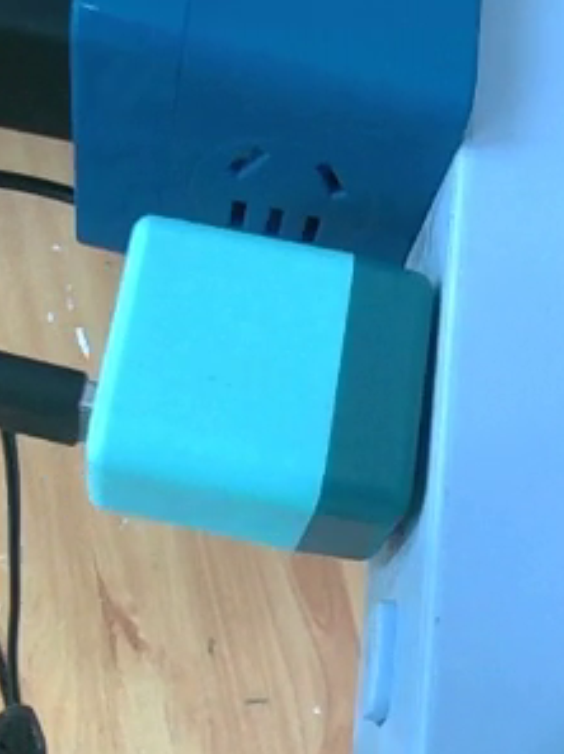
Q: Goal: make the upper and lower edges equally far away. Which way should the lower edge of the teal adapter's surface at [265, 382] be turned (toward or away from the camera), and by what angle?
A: turn it 20 degrees away from the camera
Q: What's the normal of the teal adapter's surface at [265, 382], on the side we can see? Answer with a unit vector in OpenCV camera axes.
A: [0.00, -0.35, -0.94]
